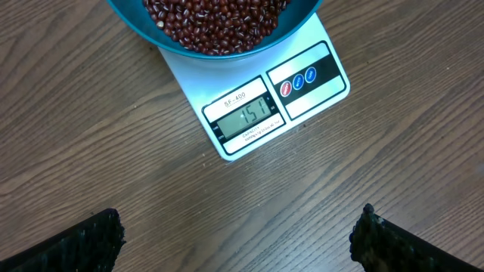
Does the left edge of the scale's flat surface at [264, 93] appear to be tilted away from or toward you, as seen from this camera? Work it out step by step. Normal (right, down, forward): x=0.09, y=0.11, z=-0.99
Result: toward me
